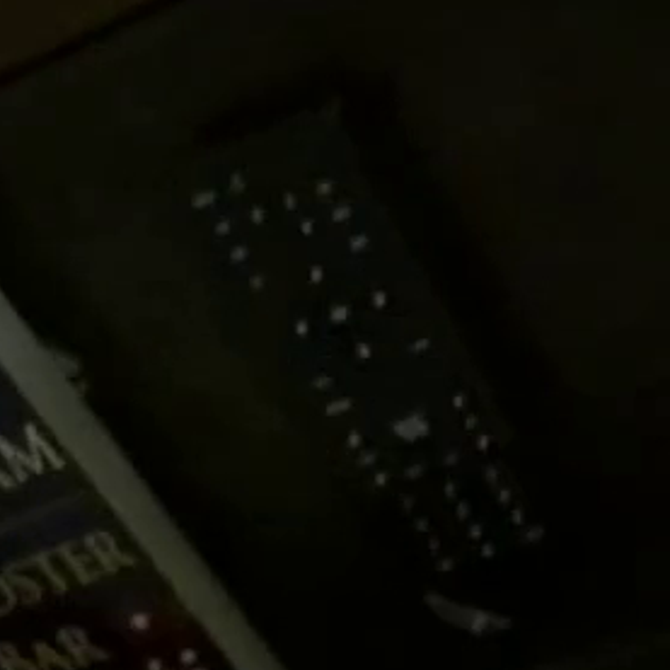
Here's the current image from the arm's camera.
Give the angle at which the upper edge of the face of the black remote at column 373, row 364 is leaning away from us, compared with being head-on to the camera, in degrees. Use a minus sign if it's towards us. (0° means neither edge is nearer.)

-28

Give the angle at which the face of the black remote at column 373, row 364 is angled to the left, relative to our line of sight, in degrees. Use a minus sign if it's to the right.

18

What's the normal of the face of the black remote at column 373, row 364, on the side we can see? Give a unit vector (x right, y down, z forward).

x=-0.29, y=0.44, z=-0.85

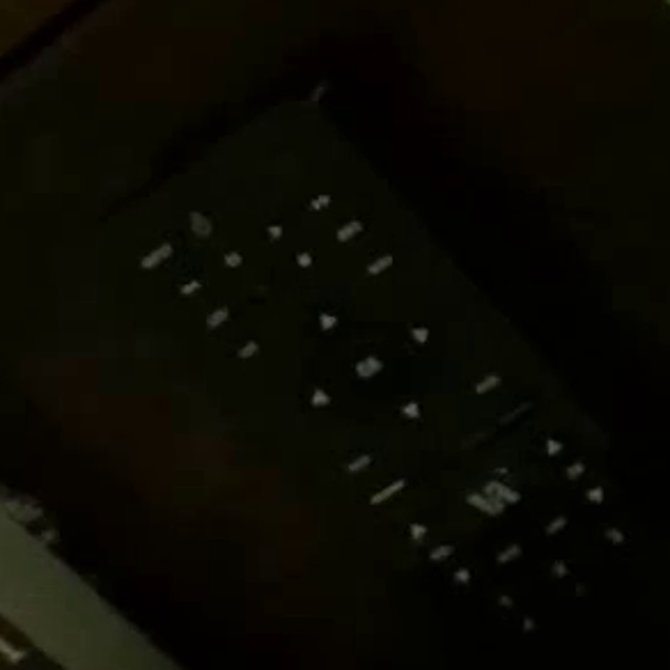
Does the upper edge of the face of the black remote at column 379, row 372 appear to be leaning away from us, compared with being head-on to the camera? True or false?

False

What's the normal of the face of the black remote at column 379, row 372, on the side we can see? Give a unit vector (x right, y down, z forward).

x=-0.25, y=0.49, z=-0.83

